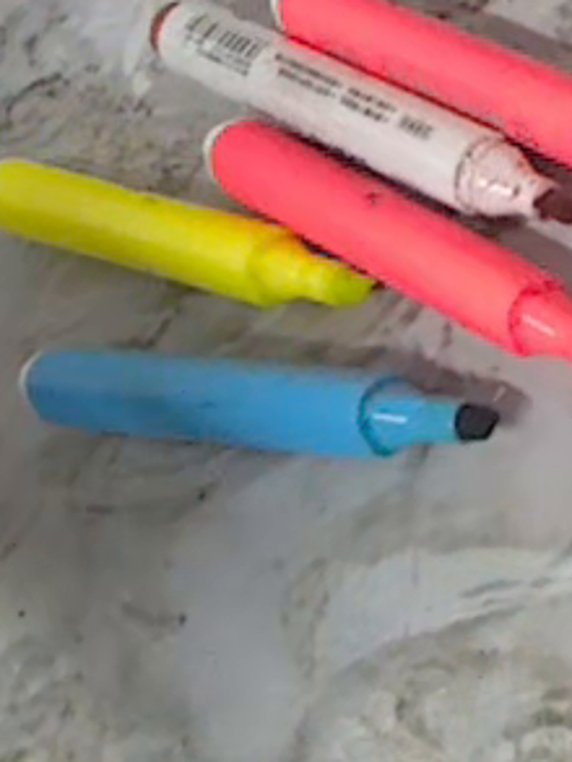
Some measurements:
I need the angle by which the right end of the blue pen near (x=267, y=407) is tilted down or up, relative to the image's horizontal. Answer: Down by 5 degrees
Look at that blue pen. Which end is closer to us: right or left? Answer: Right
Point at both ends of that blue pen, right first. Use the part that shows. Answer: (x=497, y=429) and (x=20, y=384)
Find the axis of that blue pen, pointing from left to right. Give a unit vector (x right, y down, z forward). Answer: [0.73, 0.08, -0.68]
